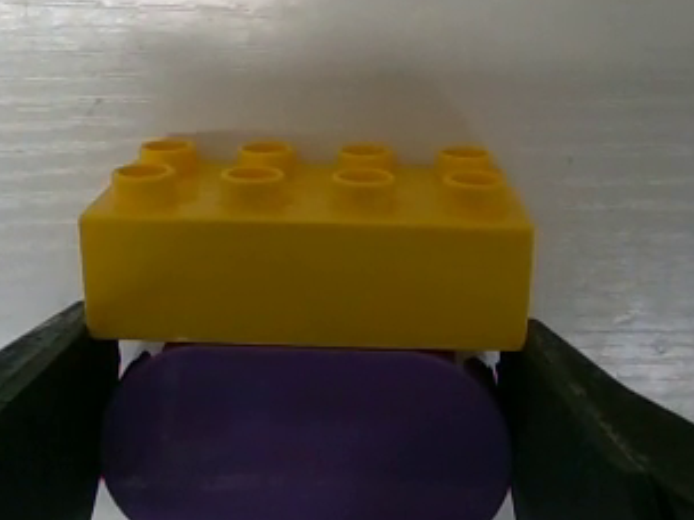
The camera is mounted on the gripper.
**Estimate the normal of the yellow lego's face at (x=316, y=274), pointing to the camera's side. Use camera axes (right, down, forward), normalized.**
x=-0.05, y=0.35, z=-0.94

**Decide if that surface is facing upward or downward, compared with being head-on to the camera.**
down

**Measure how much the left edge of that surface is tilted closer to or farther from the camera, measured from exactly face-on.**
farther by 5°

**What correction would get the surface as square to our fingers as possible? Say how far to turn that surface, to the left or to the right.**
turn it right by 3°

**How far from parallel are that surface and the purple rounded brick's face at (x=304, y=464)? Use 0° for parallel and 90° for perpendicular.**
4°

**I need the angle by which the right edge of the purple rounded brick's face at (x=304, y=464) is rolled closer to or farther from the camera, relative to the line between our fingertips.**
closer by 2°

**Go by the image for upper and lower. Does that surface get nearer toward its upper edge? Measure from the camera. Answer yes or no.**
yes

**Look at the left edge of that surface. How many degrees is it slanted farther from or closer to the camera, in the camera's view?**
farther by 6°

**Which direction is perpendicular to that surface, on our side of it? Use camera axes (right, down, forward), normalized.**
x=-0.04, y=0.29, z=-0.96

